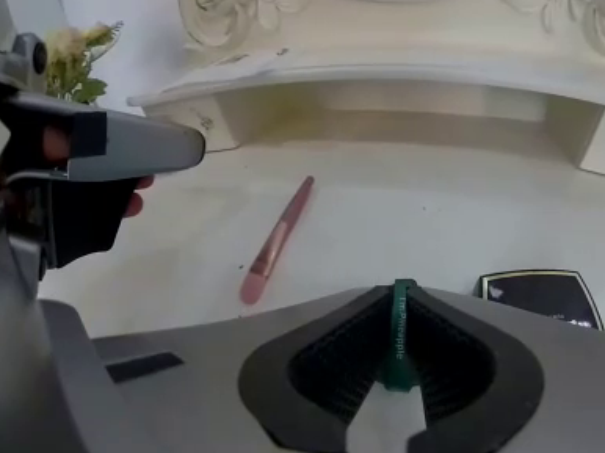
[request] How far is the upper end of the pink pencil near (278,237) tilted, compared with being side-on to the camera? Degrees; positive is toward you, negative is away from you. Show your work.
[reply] Ends: upper (313,177); lower (243,304)
Axis, lower to upper (right, down, forward): [0.41, -0.80, 0.43]
Result: -22
